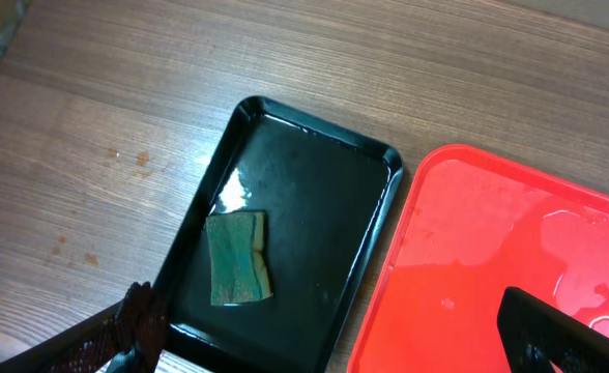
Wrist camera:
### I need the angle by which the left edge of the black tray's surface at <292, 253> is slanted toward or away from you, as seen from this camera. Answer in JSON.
{"direction": "away", "degrees": 8}

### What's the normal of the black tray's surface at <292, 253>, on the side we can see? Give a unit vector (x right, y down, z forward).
x=-0.10, y=-0.15, z=-0.98

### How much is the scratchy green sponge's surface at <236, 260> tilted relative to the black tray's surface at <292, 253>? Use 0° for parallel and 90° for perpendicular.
4 degrees

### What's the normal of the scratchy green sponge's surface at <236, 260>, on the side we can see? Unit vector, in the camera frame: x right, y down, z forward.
x=-0.04, y=-0.10, z=-0.99

